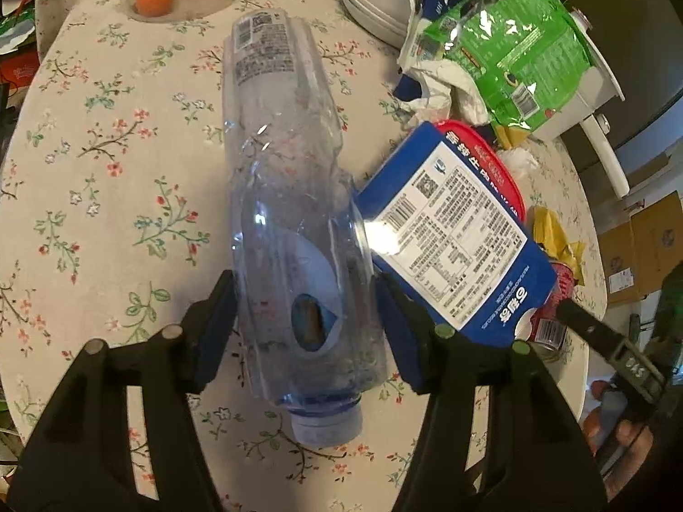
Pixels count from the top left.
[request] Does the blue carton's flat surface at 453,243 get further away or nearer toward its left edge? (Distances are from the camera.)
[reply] Nearer
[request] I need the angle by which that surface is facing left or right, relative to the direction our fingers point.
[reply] Left by 3°
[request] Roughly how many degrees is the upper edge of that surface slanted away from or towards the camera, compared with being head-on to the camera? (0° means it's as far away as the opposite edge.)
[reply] Towards by 3°
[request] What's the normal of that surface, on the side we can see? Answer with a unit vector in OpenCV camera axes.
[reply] x=0.08, y=0.09, z=-0.99
